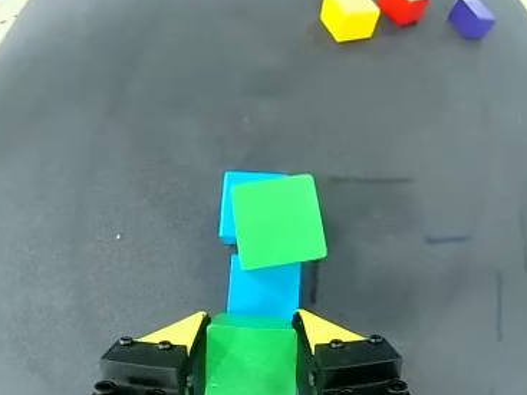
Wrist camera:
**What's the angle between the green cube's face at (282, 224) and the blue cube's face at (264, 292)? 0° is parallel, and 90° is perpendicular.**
1°

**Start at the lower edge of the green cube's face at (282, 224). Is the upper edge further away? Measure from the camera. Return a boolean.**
true

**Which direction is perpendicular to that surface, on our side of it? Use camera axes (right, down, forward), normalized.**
x=0.00, y=-0.26, z=-0.97

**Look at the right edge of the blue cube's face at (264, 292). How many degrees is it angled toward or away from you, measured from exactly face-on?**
away from me by 1°

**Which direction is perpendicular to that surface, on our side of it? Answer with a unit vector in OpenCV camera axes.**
x=0.01, y=-0.25, z=-0.97

